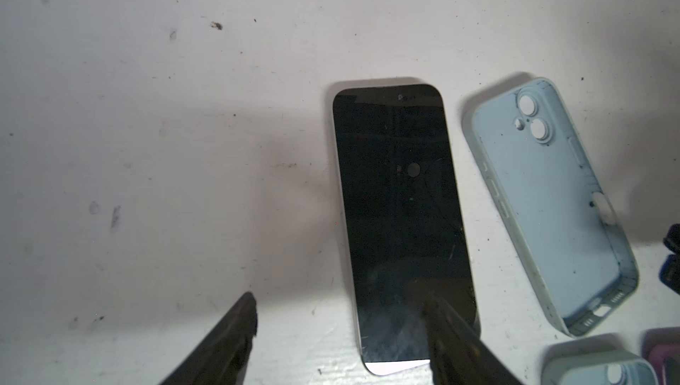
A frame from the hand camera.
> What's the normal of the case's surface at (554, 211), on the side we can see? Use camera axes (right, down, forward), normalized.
x=0.20, y=-0.05, z=-0.98
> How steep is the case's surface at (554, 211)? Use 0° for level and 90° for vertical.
0°
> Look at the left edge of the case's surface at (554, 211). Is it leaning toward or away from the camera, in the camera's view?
Toward
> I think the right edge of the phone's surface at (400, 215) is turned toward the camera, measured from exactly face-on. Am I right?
No
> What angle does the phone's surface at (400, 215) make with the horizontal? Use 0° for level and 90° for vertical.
3°
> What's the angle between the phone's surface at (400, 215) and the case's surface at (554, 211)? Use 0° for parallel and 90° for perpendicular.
3°
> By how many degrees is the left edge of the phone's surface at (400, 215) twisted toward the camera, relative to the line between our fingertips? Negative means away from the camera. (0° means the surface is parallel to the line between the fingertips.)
7
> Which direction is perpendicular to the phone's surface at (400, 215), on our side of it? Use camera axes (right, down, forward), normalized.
x=0.14, y=-0.05, z=-0.99
